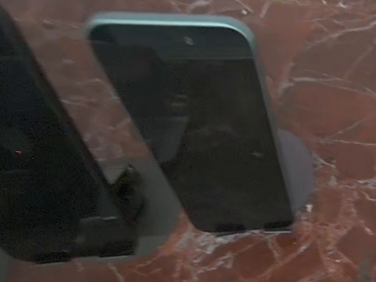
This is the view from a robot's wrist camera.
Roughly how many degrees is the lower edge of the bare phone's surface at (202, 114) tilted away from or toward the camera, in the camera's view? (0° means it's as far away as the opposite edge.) Away by 39°
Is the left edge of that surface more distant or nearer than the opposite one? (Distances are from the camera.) More distant
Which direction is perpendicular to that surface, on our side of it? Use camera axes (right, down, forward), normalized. [-0.21, 0.67, -0.71]
